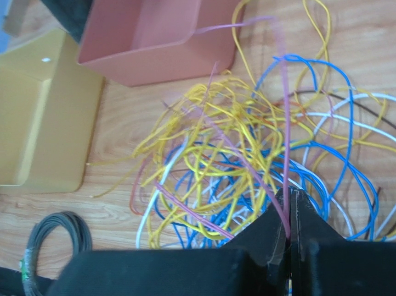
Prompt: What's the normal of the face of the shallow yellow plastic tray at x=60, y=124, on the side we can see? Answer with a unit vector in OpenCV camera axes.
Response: (0.74, -0.09, -0.67)

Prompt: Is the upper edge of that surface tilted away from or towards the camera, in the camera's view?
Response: Away

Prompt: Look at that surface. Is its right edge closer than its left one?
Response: No

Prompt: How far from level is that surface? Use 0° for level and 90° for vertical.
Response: 90 degrees

